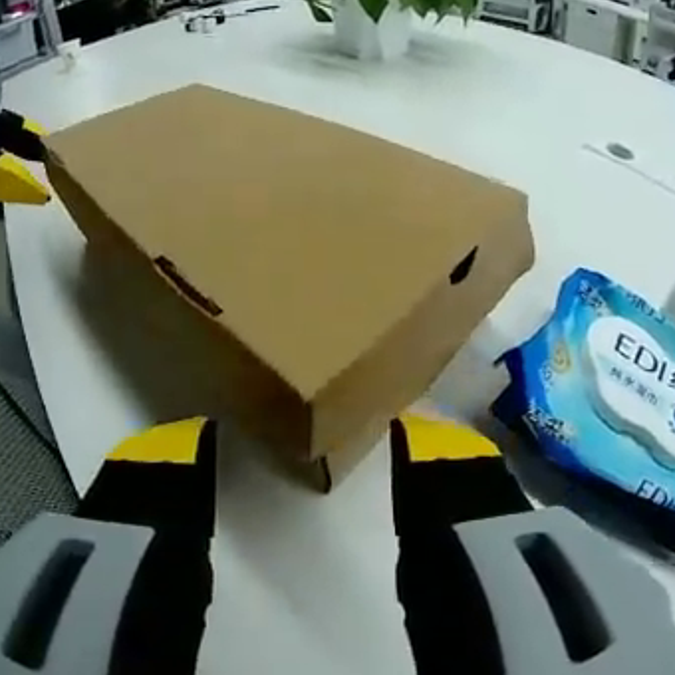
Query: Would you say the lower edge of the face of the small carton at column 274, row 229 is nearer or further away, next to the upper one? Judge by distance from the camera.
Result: Nearer
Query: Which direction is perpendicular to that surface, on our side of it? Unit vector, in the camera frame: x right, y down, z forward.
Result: (0.00, -0.63, -0.78)
